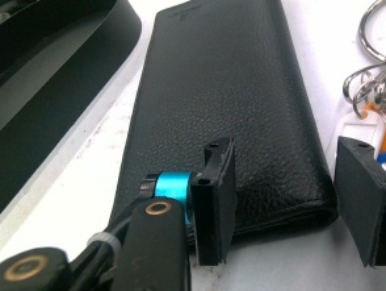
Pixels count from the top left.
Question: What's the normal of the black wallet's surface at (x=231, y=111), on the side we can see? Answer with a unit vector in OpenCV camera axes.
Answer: (-0.45, -0.56, -0.70)

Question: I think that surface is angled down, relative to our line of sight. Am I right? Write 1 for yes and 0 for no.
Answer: 0

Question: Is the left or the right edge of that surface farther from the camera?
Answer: left

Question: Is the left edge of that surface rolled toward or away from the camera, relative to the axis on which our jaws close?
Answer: away

